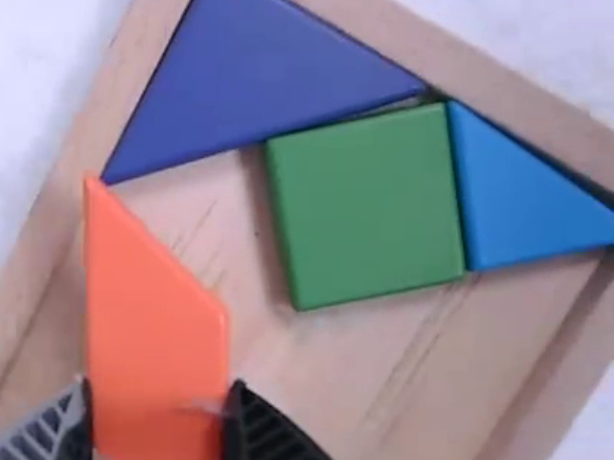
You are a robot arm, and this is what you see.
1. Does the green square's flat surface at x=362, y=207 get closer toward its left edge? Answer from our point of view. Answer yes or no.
yes
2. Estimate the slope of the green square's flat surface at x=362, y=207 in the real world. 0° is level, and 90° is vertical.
2°
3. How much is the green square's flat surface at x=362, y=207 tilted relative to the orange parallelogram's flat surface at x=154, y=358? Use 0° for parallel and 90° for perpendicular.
7°
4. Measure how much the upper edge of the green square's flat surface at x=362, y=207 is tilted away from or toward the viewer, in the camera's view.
0°
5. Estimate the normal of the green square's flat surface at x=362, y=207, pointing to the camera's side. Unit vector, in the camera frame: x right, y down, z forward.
[0.23, 0.03, -0.97]
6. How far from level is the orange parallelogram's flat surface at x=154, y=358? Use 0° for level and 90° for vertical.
5°
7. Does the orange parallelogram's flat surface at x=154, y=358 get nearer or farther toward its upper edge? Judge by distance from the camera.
nearer
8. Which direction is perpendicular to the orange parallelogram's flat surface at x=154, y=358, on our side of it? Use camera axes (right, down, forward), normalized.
[0.16, 0.13, -0.98]
